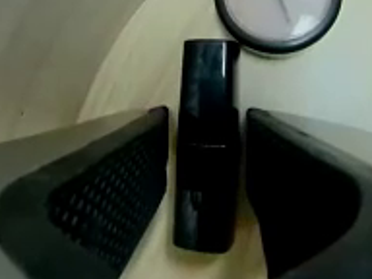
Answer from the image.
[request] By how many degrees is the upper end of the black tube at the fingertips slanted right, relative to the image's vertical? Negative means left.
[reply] 1
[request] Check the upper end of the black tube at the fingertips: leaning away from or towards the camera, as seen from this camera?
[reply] Towards.
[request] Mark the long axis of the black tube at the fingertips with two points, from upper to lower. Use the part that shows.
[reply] (210, 39) and (206, 254)
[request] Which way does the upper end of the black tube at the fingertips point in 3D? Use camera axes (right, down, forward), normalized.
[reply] (0.03, -0.98, -0.20)
